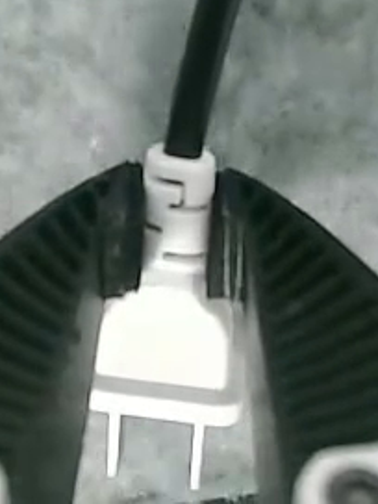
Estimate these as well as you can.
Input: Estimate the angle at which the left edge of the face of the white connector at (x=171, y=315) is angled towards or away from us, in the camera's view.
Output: 9 degrees away
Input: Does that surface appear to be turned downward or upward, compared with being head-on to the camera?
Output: down
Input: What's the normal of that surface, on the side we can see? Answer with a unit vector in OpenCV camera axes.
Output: (-0.12, 0.47, -0.87)
